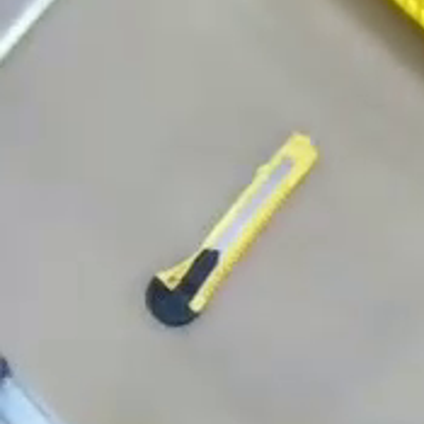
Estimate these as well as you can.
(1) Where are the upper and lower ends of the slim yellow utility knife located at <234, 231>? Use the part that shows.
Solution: <310, 140> and <162, 324>
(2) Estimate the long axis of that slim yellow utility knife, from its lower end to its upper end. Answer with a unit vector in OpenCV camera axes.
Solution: (0.66, -0.74, 0.12)
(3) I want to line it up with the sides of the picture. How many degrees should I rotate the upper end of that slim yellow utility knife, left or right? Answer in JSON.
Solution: {"turn": "left", "degrees": 39}
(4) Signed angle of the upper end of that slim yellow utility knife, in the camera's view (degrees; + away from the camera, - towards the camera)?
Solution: 7
